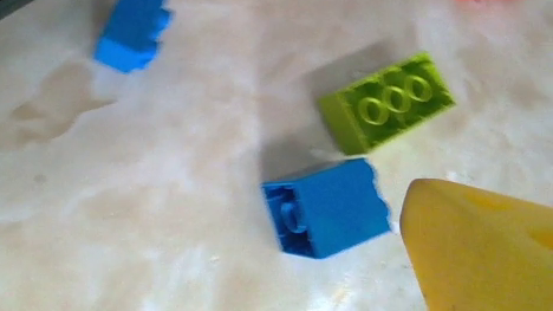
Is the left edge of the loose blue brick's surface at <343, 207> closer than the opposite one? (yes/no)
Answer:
Yes.
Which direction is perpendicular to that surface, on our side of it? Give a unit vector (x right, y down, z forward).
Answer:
(0.45, -0.11, -0.89)
